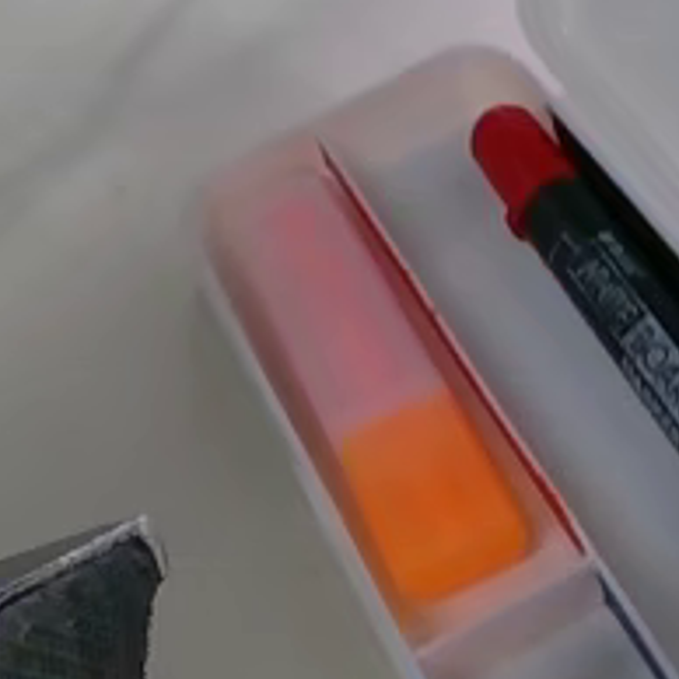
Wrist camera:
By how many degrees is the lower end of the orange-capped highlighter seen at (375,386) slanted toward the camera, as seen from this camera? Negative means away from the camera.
41
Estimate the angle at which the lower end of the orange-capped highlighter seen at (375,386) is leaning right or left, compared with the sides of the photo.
right by 27 degrees
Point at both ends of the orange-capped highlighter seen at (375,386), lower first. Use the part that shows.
(476,582) and (271,185)
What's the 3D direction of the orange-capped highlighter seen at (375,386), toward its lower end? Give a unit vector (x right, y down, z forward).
[0.33, 0.66, -0.67]
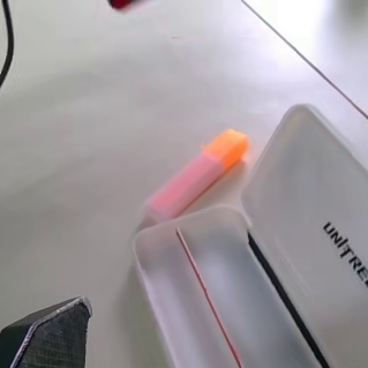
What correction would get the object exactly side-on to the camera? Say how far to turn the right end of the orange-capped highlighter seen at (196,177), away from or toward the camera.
turn it toward the camera by 28 degrees
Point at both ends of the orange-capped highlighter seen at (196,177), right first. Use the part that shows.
(244,134) and (150,219)
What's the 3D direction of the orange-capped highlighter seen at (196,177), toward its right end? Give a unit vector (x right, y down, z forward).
[0.68, -0.60, 0.43]
